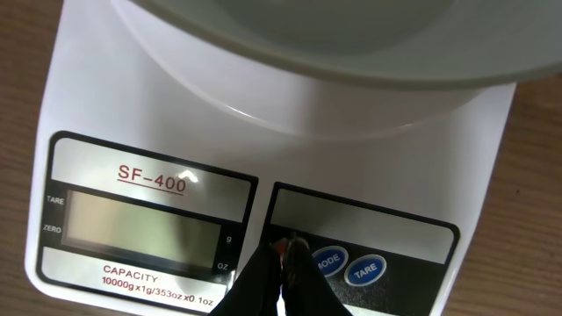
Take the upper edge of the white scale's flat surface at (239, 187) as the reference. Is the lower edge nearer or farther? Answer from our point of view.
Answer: farther
